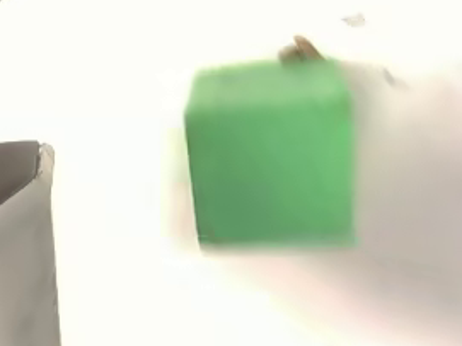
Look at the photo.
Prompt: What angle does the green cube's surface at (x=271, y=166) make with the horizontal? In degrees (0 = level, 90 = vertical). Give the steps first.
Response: Normal (right, down, forward): (-0.02, 0.38, -0.93)
Up: (-0.01, 0.38, -0.92)
Result: 1 deg

